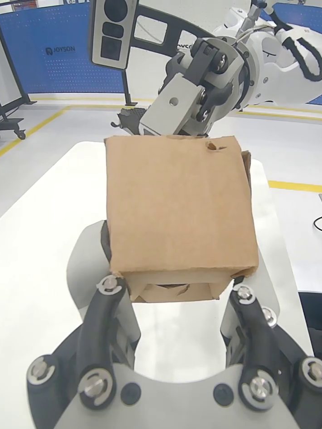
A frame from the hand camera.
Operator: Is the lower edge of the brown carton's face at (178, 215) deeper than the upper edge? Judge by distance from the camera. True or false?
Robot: False.
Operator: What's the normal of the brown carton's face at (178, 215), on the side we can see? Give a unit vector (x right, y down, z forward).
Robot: x=0.00, y=-0.38, z=-0.92
